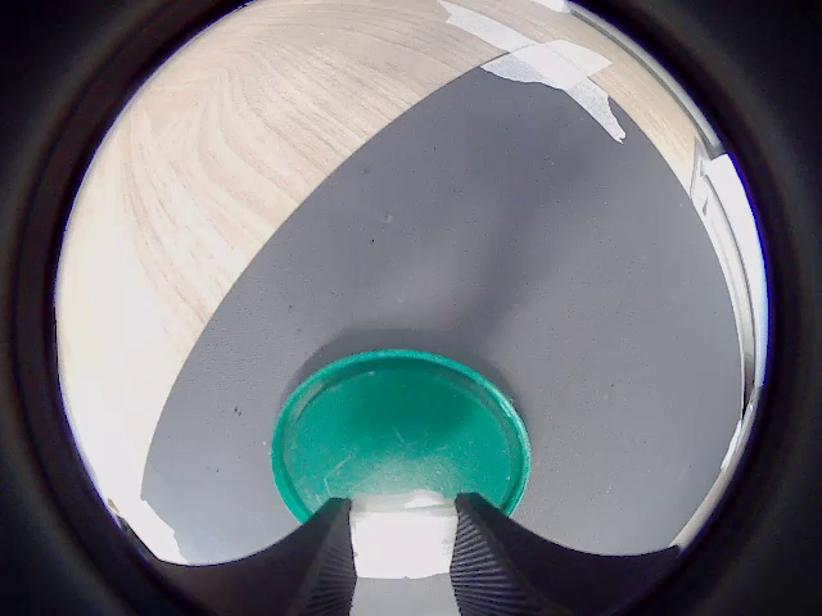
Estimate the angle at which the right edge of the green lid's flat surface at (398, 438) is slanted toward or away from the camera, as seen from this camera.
0°

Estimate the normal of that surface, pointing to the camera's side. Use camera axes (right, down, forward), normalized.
(0.02, 0.03, -1.00)

